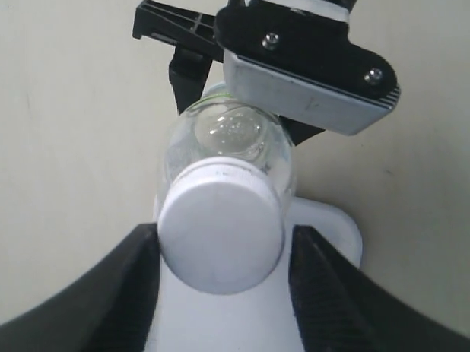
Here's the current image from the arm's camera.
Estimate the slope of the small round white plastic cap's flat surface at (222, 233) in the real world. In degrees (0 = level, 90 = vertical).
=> 16°
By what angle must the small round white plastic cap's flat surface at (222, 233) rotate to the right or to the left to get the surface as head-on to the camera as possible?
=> Turn it 8° right
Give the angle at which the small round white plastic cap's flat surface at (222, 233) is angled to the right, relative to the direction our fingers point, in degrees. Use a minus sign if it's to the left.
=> -7
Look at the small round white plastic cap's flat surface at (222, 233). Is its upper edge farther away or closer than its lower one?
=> Closer
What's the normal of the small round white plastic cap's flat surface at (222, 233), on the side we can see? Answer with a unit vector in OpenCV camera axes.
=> (-0.09, 0.25, -0.96)
